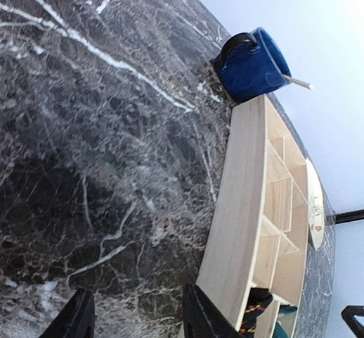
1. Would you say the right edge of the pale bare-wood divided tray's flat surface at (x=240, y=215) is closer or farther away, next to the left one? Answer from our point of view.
closer
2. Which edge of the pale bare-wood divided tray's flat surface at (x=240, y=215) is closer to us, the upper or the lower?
the lower edge
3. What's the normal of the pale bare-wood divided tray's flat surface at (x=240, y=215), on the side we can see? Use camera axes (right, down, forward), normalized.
x=-0.65, y=-0.56, z=-0.51
